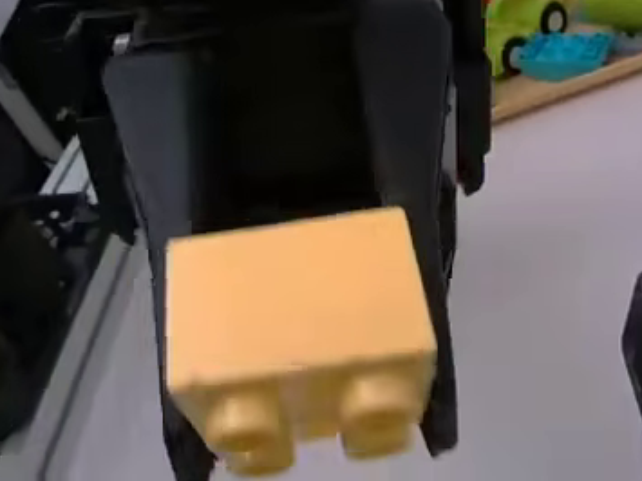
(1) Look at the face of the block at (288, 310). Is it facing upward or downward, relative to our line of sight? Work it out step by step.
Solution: Normal (right, down, forward): [-0.07, -0.44, -0.90]
Result: Up.
